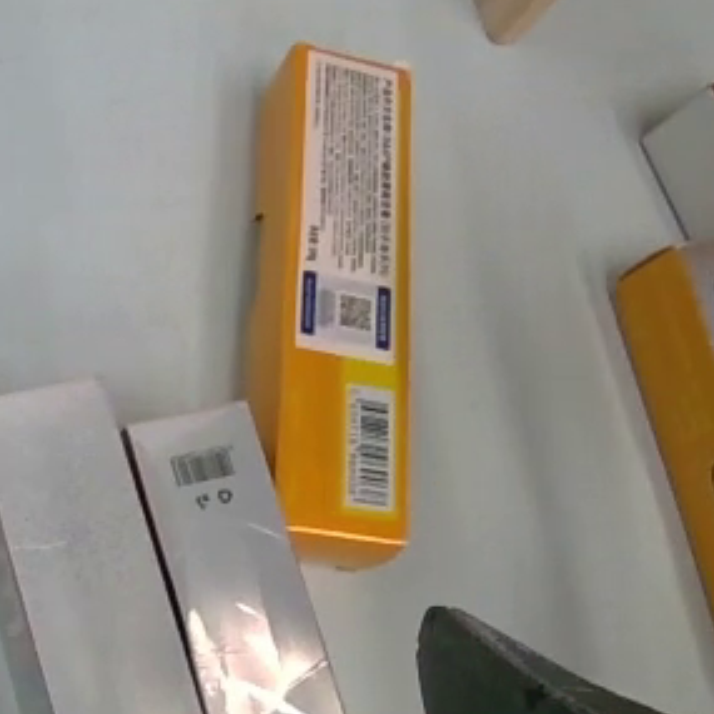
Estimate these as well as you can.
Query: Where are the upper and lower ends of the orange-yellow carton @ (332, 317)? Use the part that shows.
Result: (322, 43) and (341, 567)
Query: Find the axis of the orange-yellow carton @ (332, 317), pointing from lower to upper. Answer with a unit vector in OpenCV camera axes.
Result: (-0.05, -0.91, 0.41)
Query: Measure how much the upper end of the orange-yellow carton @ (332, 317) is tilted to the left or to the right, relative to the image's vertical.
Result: to the left by 2 degrees
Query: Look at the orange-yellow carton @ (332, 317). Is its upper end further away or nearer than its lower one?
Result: further away
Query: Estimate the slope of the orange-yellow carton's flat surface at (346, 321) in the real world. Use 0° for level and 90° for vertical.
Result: 1 degree
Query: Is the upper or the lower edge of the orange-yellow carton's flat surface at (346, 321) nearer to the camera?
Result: the lower edge
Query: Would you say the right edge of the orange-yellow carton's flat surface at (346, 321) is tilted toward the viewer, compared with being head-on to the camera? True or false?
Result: false
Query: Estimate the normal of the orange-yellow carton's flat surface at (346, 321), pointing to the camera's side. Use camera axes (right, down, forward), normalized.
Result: (0.42, -0.38, -0.82)
